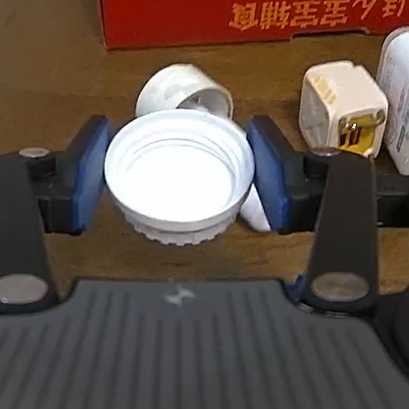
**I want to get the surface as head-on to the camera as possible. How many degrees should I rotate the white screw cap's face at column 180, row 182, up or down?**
Turn it 34 degrees down.

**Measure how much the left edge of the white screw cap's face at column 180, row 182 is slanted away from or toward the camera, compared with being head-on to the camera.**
1 degree toward the camera.

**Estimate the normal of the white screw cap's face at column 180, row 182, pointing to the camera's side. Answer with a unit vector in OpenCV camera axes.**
x=0.04, y=-0.53, z=-0.85

